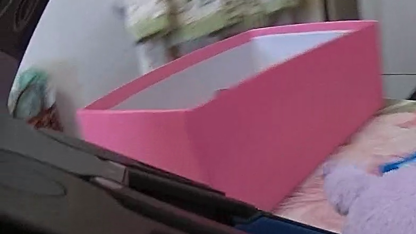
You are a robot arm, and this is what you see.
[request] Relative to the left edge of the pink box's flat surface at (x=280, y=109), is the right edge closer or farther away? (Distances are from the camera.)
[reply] farther away
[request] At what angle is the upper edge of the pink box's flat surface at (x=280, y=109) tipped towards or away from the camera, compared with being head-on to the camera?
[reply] towards by 4 deg
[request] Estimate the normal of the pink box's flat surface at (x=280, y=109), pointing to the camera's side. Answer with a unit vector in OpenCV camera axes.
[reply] [0.65, 0.04, -0.76]
